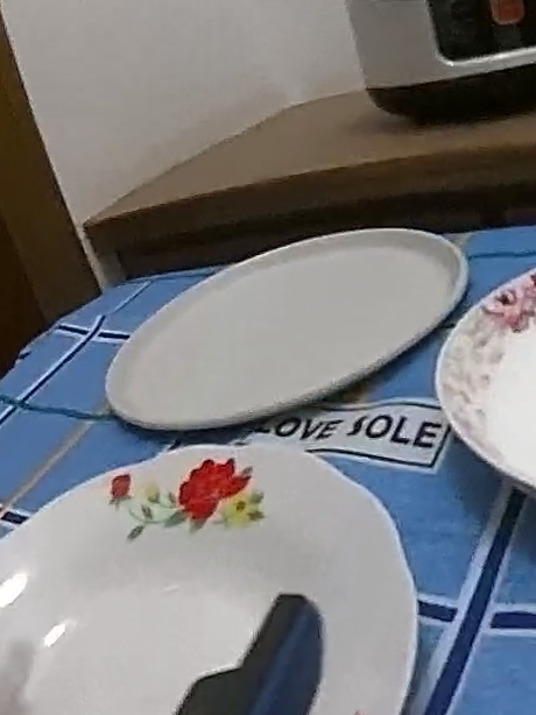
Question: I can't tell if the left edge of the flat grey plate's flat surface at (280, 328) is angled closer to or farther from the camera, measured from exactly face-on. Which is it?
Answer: farther

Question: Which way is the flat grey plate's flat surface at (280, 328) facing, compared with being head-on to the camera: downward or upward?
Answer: up

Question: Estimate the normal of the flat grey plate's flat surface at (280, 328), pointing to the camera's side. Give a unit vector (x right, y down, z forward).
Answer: [-0.34, -0.84, -0.43]

